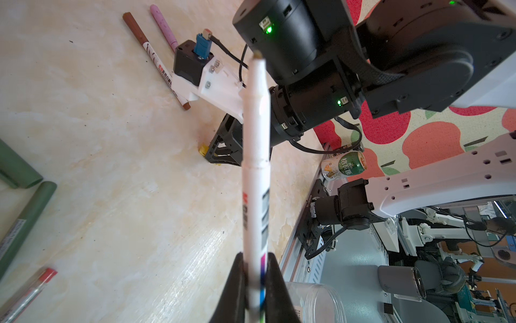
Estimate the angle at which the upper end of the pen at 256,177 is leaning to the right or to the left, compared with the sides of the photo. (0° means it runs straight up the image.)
To the right by 1 deg
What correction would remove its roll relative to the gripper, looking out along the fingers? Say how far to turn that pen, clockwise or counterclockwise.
Turn it counterclockwise by 1 deg
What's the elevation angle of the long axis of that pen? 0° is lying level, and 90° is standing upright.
30 deg
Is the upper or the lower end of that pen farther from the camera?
The lower end
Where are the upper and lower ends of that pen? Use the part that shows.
258,50 and 254,322
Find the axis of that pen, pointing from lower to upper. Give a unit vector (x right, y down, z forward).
[0.02, -0.94, -0.33]
